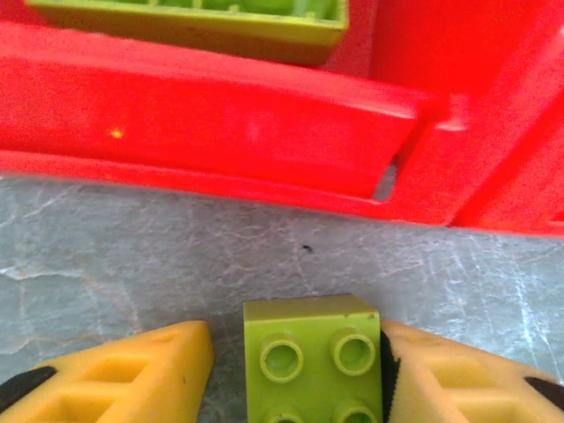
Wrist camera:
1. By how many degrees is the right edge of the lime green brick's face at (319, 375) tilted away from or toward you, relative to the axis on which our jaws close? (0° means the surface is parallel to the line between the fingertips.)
3 deg away.
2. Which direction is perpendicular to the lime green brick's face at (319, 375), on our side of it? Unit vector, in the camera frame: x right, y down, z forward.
(0.05, 0.01, -1.00)
